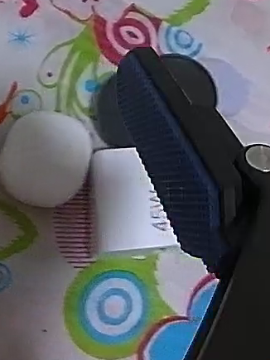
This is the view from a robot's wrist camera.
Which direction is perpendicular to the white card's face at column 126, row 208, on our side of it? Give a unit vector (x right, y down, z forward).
[0.20, -0.33, -0.92]
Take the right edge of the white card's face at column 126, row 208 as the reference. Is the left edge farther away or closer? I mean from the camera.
Closer
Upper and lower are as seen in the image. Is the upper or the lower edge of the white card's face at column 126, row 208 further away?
The upper edge
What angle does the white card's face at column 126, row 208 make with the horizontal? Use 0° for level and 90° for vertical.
3 deg
